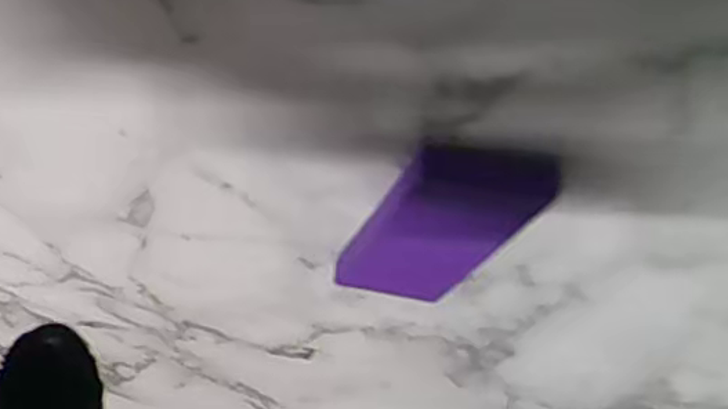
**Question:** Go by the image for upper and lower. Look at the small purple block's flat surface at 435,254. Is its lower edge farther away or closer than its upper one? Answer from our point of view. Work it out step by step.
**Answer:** Normal (right, down, forward): [-0.12, 0.83, -0.55]
Result: Farther away.

